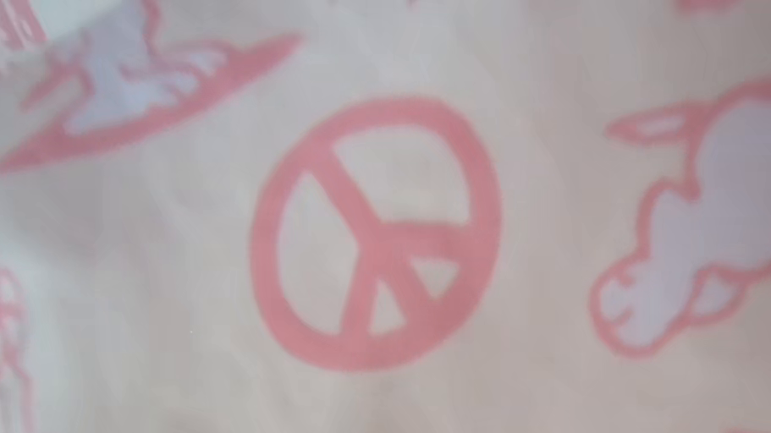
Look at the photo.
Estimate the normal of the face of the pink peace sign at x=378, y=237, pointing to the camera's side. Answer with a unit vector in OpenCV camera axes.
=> (-0.33, -0.48, -0.81)
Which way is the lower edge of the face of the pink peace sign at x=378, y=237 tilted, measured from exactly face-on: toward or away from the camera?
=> toward the camera
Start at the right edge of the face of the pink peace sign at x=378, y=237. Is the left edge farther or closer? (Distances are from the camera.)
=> farther
